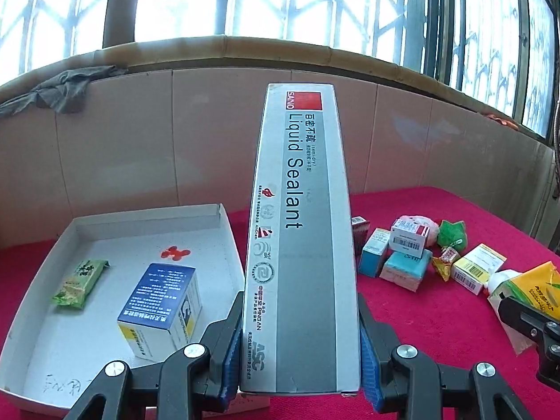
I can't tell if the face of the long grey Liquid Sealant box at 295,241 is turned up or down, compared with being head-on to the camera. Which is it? up
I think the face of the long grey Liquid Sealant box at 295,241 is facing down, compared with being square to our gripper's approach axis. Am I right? no
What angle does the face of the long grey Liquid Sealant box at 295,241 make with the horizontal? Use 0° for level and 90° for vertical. 33 deg
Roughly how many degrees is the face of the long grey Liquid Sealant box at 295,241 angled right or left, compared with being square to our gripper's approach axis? right by 3 deg
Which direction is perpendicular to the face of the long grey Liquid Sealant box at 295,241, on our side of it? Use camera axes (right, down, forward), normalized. x=-0.01, y=-0.52, z=-0.86
